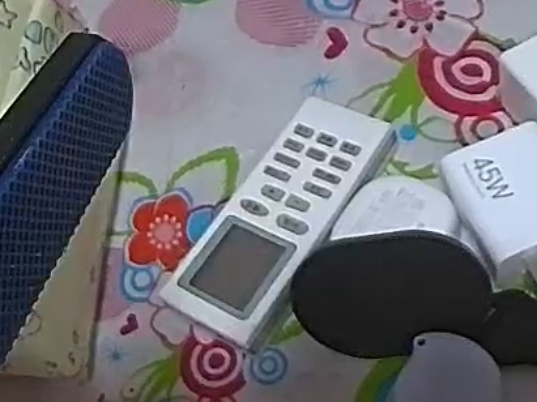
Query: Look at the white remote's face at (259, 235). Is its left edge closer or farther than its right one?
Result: farther
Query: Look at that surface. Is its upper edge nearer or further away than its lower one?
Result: further away
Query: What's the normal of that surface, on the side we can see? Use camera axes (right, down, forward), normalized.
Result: (-0.24, -0.54, -0.80)
